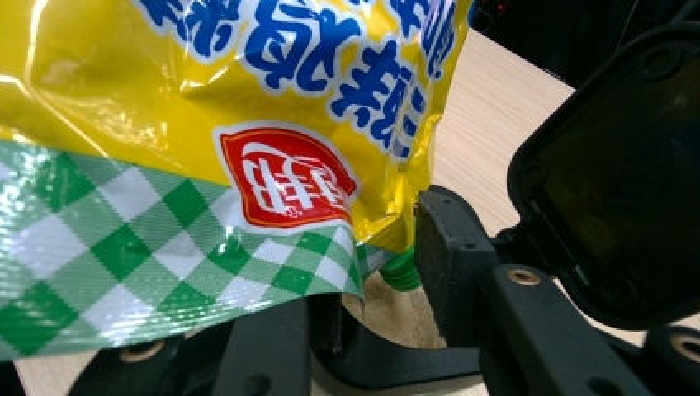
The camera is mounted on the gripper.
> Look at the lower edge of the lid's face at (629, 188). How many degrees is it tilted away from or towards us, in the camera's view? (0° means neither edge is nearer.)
towards by 8°
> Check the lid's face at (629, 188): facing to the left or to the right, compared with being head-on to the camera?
left
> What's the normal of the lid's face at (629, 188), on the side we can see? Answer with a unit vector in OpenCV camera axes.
(-0.88, -0.11, -0.46)
